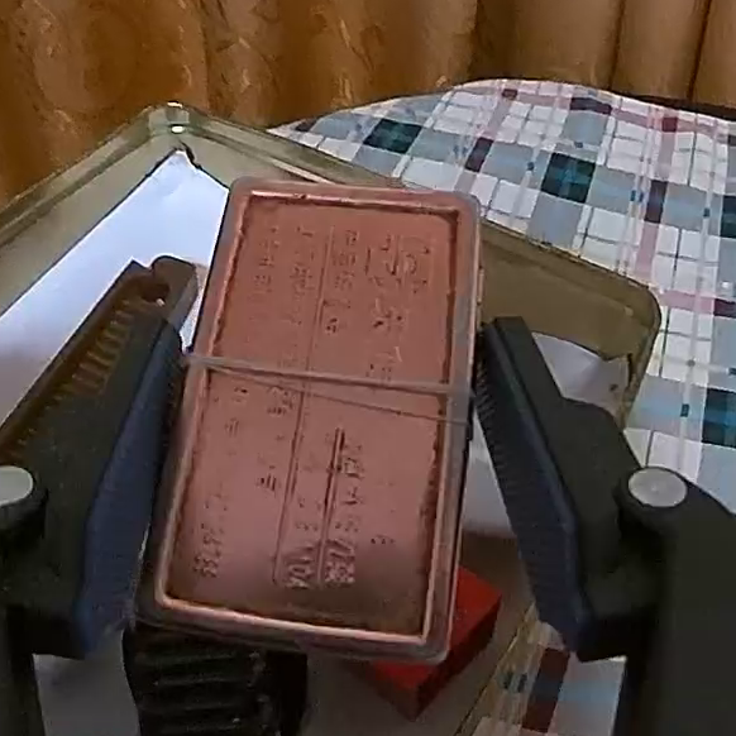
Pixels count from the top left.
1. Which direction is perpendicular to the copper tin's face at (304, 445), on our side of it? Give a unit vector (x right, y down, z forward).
(-0.01, -0.33, -0.94)
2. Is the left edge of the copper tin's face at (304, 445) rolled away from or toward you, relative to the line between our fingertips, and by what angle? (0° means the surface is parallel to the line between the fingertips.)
4° away
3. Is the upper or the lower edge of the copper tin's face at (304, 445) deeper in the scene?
Upper
